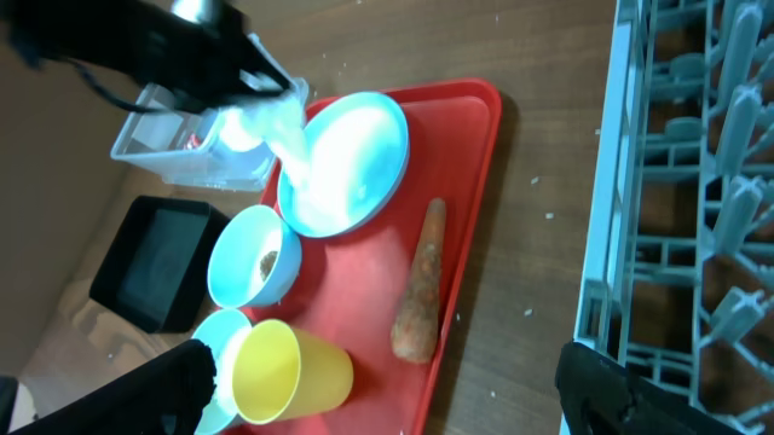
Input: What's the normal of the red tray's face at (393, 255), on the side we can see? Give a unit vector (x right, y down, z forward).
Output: [-0.52, -0.39, -0.76]
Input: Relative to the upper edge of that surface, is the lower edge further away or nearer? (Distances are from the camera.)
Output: nearer
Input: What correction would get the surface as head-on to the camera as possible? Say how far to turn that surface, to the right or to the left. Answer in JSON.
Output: {"turn": "right", "degrees": 32}
